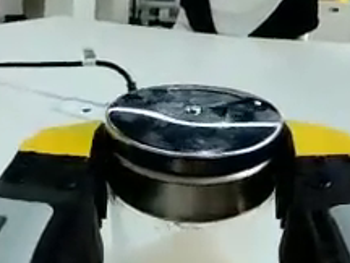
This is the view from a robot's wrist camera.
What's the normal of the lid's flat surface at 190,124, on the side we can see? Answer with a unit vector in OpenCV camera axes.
[0.03, -0.85, -0.53]
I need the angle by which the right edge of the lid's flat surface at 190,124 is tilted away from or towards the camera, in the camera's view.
5° away
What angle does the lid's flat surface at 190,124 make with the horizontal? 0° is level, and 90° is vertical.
6°
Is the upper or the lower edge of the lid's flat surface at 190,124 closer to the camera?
Lower
